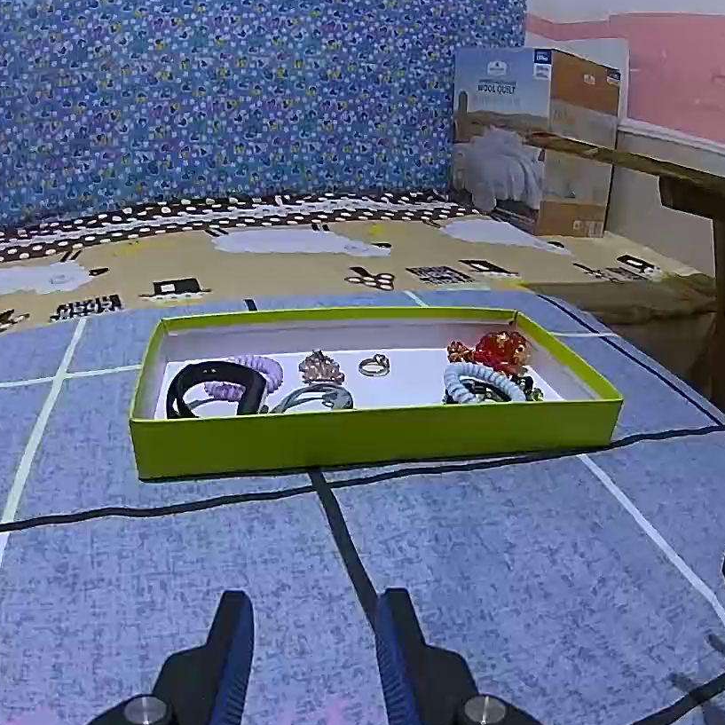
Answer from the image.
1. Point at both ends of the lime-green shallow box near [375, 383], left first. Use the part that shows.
[127, 398] and [621, 379]
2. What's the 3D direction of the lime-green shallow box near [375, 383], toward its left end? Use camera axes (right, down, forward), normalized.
[-0.97, 0.03, -0.23]
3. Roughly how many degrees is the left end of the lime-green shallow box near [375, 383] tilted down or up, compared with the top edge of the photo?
Down by 2 degrees.
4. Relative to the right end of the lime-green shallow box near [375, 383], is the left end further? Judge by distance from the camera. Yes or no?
No.
